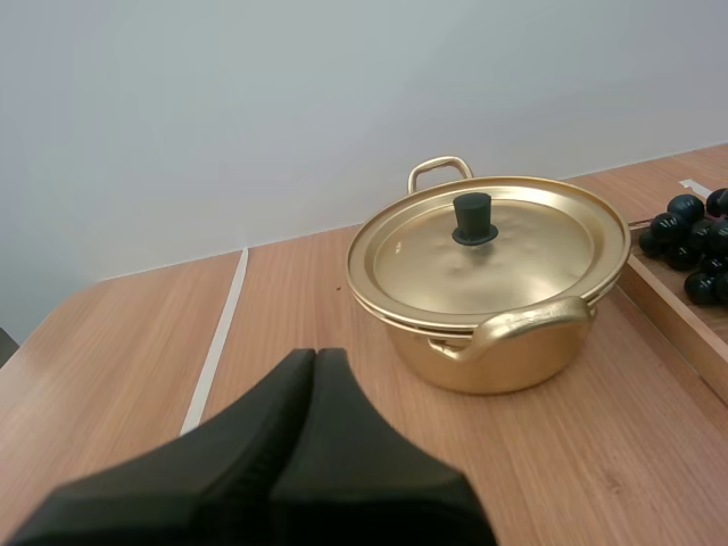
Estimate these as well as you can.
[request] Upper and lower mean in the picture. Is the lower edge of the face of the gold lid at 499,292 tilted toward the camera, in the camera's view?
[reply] Yes
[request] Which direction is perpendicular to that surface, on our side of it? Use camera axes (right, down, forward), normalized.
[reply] [-0.24, -0.81, -0.54]
